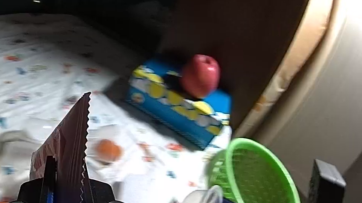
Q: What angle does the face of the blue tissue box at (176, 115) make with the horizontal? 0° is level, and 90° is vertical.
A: 82°
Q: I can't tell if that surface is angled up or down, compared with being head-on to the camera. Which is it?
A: down
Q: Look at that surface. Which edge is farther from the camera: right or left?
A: left
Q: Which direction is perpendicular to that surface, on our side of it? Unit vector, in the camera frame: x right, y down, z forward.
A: (-0.30, 0.49, -0.82)
